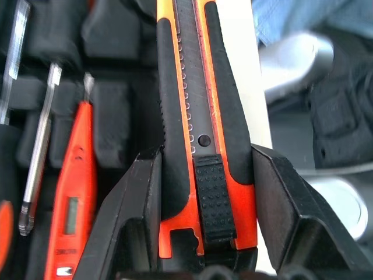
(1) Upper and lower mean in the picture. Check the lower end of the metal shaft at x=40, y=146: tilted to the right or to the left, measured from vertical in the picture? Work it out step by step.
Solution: Ends: lower x=23, y=235; upper x=56, y=63
Result: left
